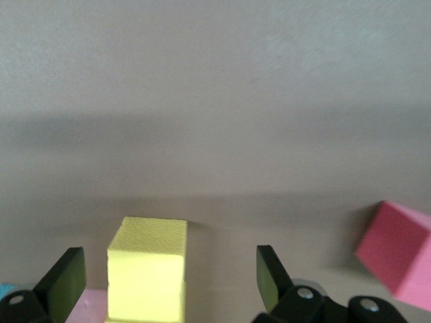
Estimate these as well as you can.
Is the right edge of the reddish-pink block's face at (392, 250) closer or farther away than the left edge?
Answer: Closer
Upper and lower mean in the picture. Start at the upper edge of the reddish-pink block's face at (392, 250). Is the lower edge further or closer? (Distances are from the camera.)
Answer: Closer
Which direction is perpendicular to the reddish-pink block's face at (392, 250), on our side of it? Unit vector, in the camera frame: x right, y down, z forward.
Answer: (-0.94, -0.32, -0.12)
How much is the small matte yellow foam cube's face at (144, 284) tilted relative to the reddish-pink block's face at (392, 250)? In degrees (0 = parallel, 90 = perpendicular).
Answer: 89°
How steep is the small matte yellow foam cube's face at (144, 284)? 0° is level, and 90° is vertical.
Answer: 1°
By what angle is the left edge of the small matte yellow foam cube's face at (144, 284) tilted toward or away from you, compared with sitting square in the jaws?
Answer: 2° away from me
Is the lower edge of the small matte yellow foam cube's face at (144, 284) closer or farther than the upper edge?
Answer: Farther
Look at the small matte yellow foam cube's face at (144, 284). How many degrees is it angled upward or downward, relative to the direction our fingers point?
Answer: 5° downward
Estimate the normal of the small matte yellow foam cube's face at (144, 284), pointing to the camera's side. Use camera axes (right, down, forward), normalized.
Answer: (0.05, 0.27, -0.96)
